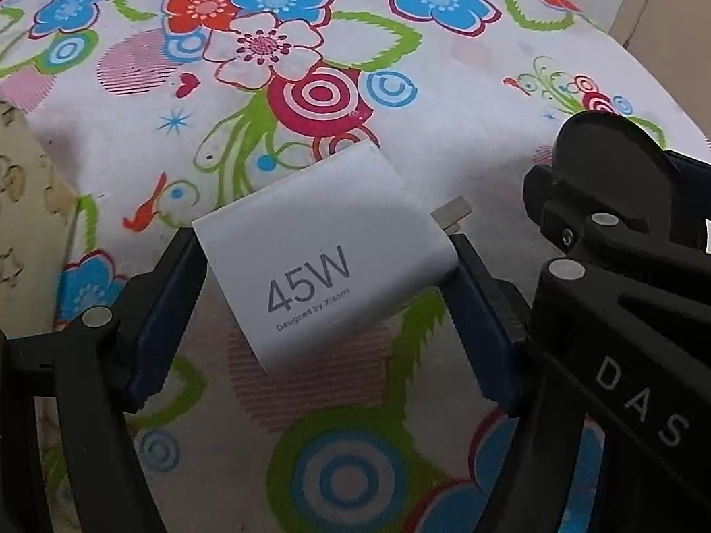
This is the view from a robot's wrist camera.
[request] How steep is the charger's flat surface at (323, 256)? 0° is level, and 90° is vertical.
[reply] 6 degrees
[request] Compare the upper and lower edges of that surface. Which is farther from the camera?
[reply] upper
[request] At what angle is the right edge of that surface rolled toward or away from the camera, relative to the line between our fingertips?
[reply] toward by 1 degree
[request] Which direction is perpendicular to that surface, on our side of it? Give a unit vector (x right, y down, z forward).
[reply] x=0.08, y=-0.29, z=-0.96
